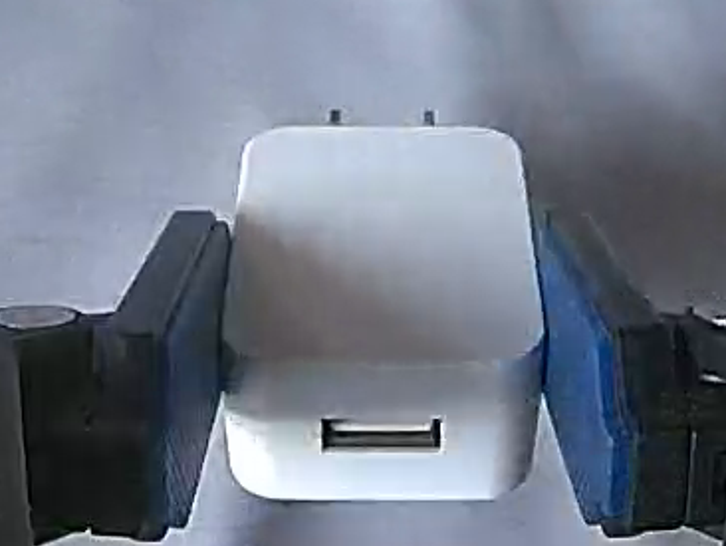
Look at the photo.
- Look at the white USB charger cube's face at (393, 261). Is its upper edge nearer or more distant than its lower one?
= more distant
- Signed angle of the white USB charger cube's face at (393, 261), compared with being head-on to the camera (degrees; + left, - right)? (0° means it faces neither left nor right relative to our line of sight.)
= -1
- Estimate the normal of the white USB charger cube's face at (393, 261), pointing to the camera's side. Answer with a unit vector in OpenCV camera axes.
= [0.00, -0.62, -0.78]
